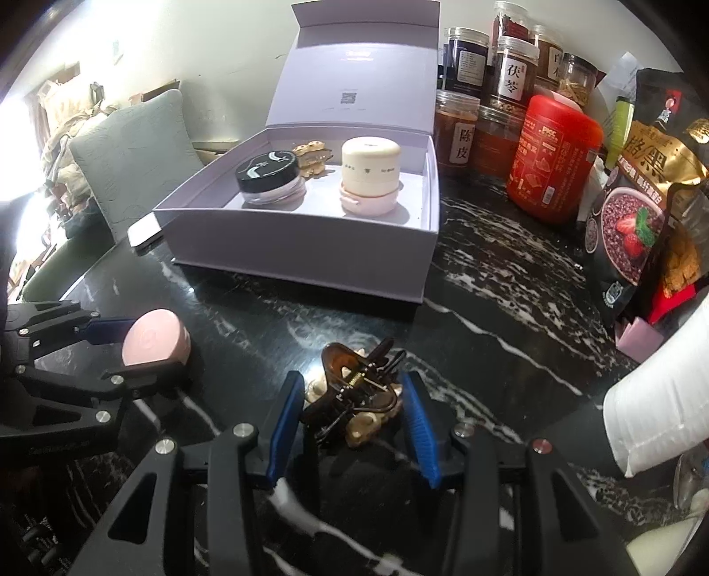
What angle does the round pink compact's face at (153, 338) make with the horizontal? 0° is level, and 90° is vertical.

3 deg

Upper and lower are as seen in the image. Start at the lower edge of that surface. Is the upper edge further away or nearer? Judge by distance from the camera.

Further away

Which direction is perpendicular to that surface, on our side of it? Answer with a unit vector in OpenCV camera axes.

x=0.06, y=-0.68, z=-0.73

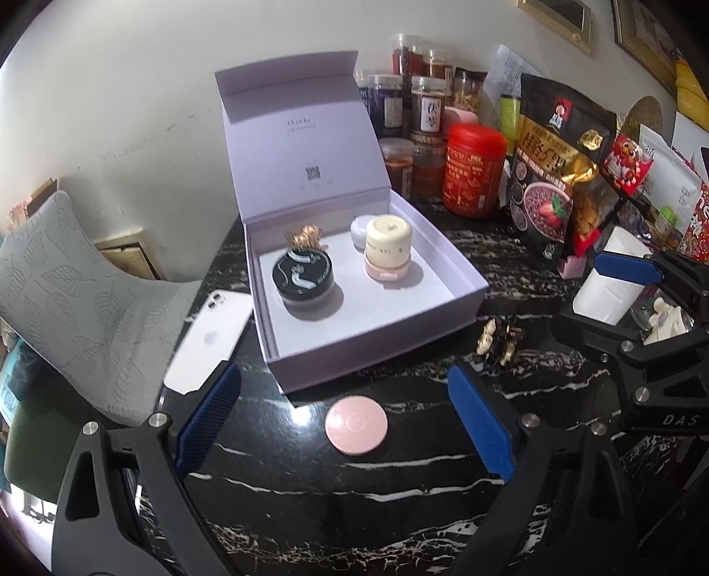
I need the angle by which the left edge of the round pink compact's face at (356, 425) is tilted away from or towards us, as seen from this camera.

1 deg away from us

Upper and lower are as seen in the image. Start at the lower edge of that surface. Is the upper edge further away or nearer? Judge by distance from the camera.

Further away

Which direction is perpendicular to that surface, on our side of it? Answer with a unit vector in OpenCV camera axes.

x=-0.03, y=-0.67, z=-0.74

